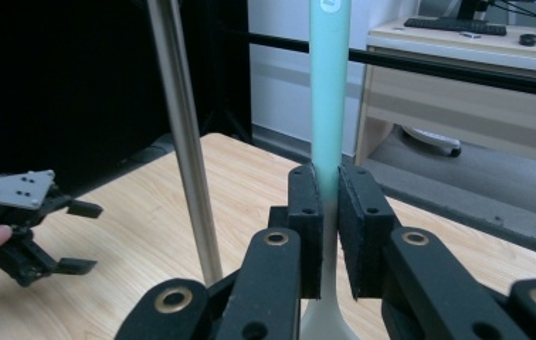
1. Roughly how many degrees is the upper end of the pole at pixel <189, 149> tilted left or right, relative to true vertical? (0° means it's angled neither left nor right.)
1 deg right.
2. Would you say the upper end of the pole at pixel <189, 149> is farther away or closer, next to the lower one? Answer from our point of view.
Closer.
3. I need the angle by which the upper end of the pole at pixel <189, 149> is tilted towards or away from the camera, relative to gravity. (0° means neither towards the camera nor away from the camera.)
2 deg towards.
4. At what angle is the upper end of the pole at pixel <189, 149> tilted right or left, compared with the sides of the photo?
10 deg left.
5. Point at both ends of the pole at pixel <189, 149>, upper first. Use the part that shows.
<162, 0> and <214, 284>
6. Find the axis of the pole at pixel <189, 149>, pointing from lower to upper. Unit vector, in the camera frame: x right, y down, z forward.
(-0.02, -0.83, -0.56)
